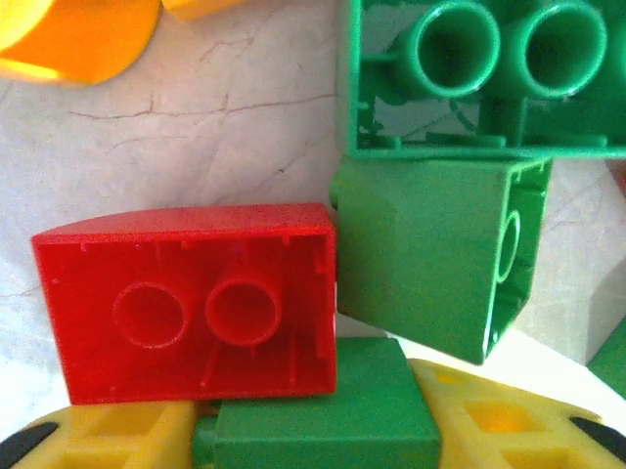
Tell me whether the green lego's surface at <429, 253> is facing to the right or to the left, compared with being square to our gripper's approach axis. left
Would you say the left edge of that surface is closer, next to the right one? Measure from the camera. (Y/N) N
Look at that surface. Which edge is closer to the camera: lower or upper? upper
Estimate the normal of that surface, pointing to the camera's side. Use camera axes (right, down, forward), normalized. x=-0.66, y=0.25, z=-0.71
